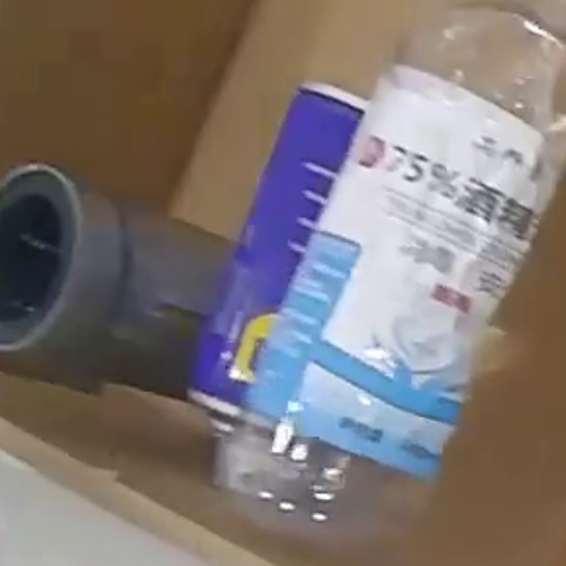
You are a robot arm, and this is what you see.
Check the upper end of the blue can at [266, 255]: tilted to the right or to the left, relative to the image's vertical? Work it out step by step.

Ends: upper [336, 86]; lower [203, 424]
Result: Right.

